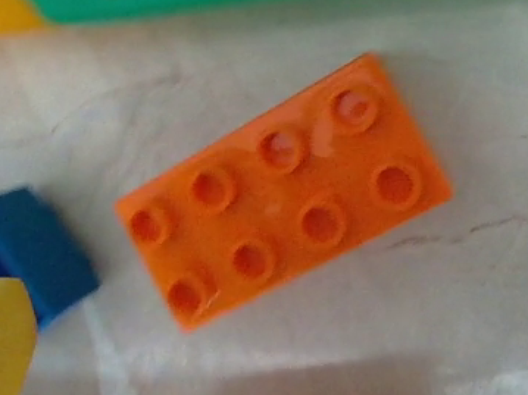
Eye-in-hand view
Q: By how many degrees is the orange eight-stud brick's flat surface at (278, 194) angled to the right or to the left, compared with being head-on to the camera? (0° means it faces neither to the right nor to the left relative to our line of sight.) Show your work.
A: Normal (right, down, forward): [-0.30, 0.23, -0.92]
Result: 17° to the left
